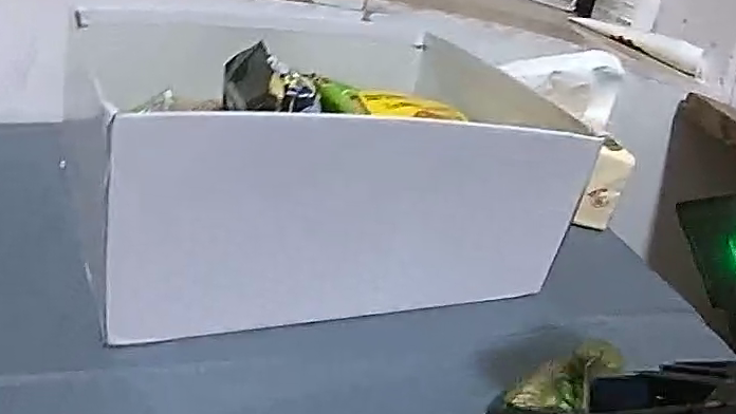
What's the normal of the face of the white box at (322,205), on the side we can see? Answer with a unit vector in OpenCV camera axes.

[0.46, 0.51, -0.73]

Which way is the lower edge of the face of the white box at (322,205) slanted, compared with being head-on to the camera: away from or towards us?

away

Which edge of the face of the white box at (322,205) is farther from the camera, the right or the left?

right

